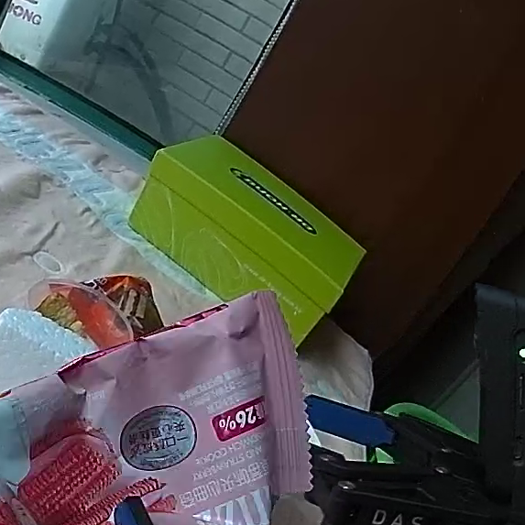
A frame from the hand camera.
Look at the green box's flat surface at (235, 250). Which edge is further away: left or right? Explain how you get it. Normal (right, down, forward): [-0.33, 0.28, -0.90]
Result: The left edge
